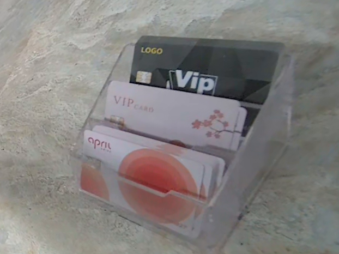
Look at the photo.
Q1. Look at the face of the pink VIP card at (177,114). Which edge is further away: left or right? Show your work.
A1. Normal (right, down, forward): (-0.42, 0.03, -0.91)
Result: Left

